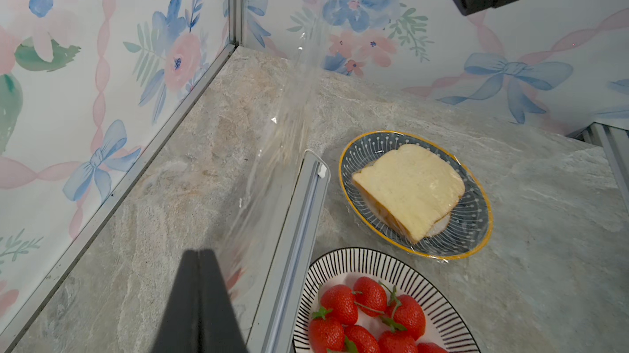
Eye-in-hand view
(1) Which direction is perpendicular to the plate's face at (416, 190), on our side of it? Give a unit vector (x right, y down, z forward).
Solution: x=0.14, y=-0.55, z=-0.82
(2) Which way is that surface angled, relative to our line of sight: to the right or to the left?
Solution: To the right
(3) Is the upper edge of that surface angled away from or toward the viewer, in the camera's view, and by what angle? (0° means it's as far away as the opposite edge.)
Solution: 35° away from the viewer
